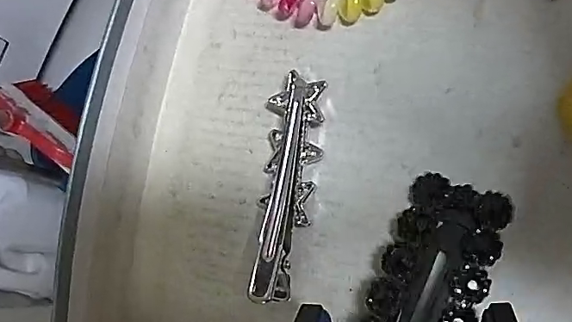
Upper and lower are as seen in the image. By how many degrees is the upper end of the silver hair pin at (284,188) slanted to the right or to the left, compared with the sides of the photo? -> 8° to the right
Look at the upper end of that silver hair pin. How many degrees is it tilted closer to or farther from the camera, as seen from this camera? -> 4° farther from the camera
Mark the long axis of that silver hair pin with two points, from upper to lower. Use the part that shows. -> (303,71) and (269,304)
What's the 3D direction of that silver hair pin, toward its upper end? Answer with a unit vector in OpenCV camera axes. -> (0.15, -0.98, 0.11)
